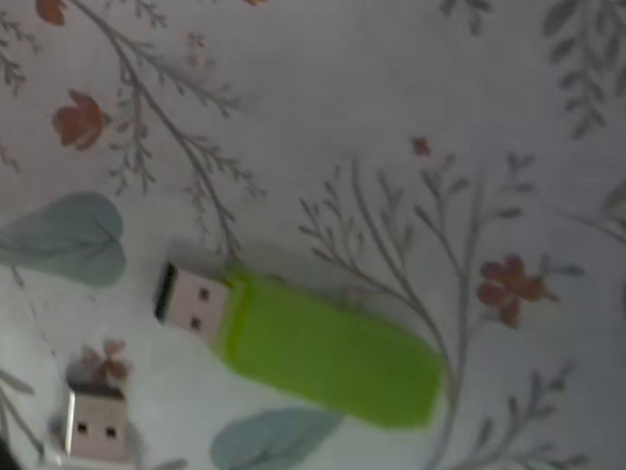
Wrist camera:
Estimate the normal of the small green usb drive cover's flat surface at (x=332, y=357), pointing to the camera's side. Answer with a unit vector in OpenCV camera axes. [0.60, 0.33, -0.73]
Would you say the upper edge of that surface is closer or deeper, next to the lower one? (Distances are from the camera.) closer
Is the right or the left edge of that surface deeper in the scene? right
